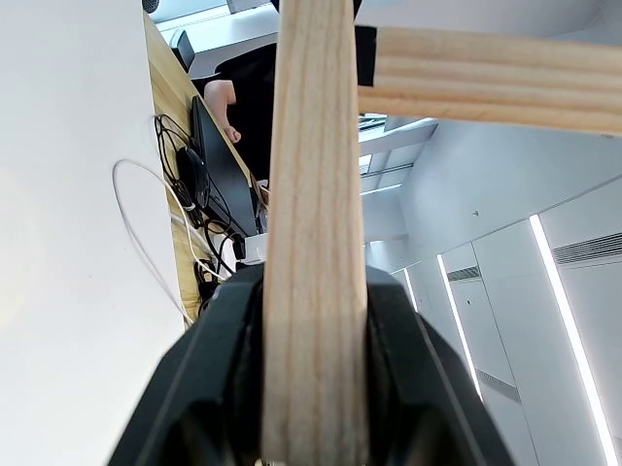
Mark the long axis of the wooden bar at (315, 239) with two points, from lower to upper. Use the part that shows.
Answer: (315, 465) and (314, 0)
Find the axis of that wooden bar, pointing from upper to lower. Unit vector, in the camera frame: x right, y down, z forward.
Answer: [0.00, 0.94, -0.33]
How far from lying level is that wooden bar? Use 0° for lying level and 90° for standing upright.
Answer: 11°
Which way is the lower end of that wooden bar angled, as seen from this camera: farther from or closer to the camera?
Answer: Closer to the camera
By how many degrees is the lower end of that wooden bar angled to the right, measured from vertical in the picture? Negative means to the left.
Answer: 0
